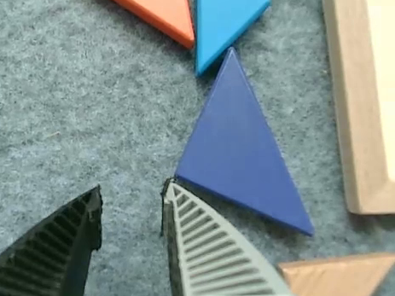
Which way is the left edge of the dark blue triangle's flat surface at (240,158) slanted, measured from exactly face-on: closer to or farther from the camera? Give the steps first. Normal (right, down, forward): [0.08, -0.10, -0.99]
Result: Closer to the camera.
